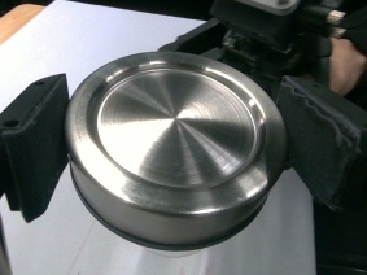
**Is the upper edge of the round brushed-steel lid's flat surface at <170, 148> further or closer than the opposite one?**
further

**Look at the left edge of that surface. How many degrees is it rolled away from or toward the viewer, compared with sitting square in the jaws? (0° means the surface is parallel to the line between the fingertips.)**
4 degrees toward

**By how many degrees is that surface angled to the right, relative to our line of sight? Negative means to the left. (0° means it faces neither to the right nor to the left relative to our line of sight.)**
8

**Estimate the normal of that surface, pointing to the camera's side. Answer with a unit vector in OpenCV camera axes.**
x=0.15, y=-0.59, z=-0.79

